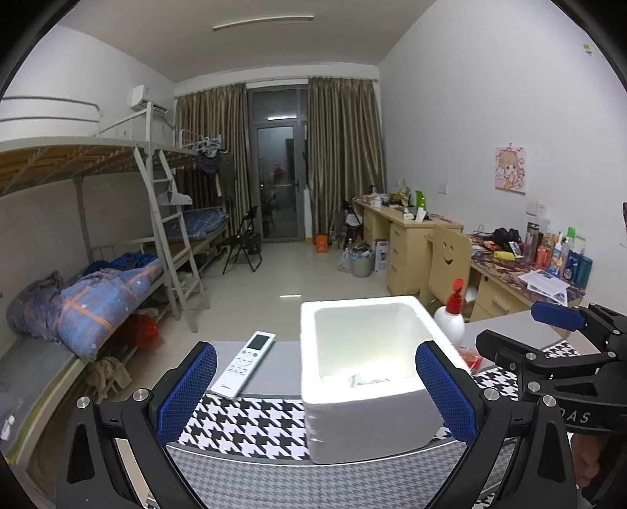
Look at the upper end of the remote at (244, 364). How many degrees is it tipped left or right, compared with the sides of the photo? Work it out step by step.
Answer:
Ends: upper (269, 330); lower (219, 397)
Result: 37 degrees right
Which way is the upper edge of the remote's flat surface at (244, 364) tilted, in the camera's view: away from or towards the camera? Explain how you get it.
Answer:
Normal (right, down, forward): [-0.02, -0.95, -0.32]
Result: Away from the camera
